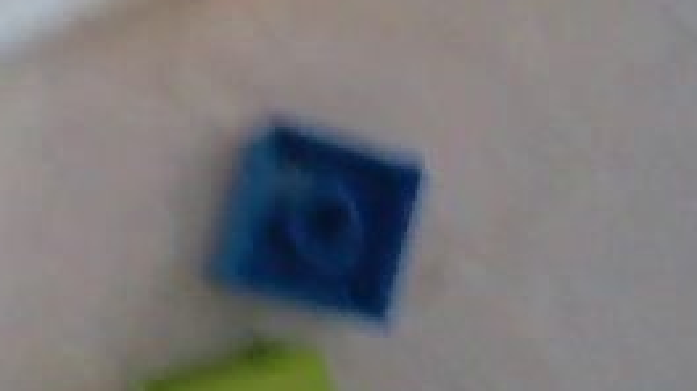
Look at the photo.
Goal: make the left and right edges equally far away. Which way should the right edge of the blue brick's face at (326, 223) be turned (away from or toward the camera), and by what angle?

Turn it 19 deg toward the camera.

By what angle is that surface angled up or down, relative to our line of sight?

2 deg up.

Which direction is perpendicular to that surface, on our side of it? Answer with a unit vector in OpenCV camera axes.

[0.35, -0.05, -0.94]

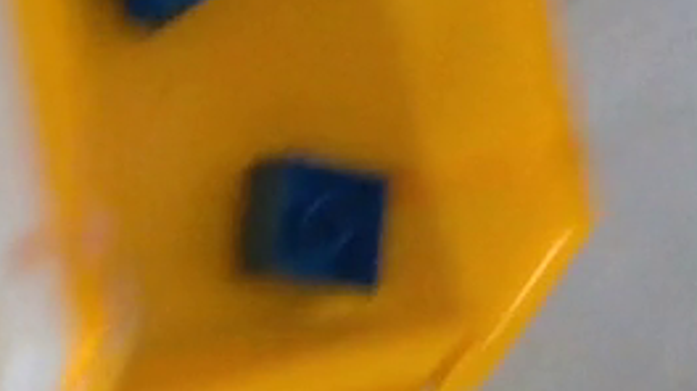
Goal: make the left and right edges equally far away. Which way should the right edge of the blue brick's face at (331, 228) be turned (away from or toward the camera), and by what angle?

Turn it 31 deg toward the camera.

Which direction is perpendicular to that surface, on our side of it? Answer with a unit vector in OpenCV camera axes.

[0.53, -0.08, -0.84]

